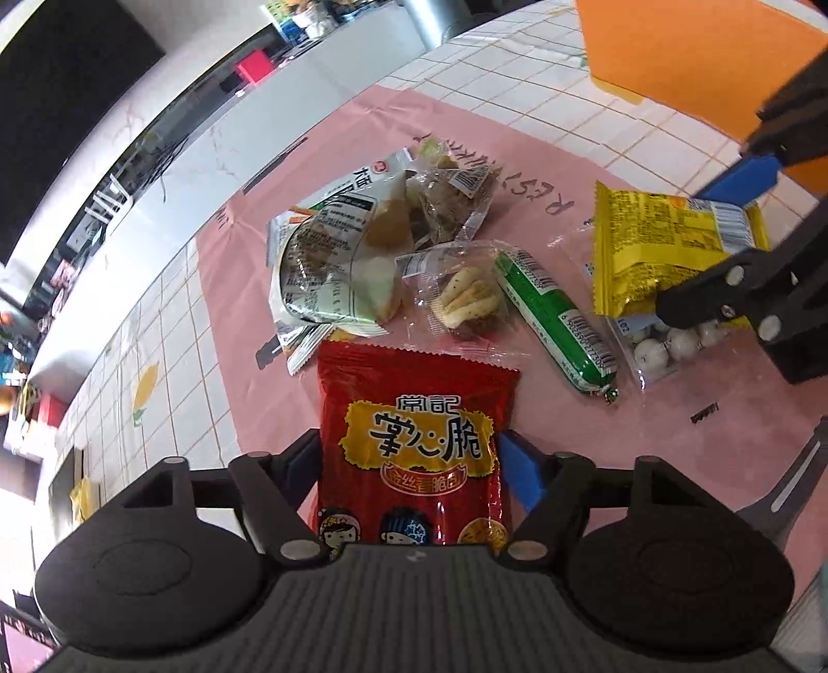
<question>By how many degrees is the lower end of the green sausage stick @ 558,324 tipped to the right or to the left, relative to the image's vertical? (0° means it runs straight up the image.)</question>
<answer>right by 37°</answer>
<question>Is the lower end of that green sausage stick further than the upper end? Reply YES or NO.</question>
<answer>NO</answer>
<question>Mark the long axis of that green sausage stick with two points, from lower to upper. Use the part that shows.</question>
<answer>612,400 and 500,251</answer>
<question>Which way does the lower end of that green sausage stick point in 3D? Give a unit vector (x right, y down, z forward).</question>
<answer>[0.39, 0.74, -0.54]</answer>
